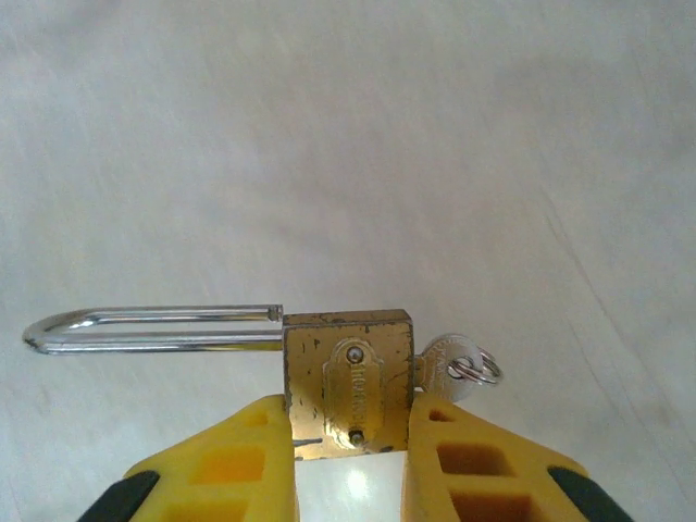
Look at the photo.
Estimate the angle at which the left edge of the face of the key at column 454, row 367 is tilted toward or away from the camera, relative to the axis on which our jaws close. 3 deg away from the camera
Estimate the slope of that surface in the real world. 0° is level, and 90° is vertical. 17 deg
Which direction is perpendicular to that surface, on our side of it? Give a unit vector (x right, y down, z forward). [-0.05, -0.03, -1.00]
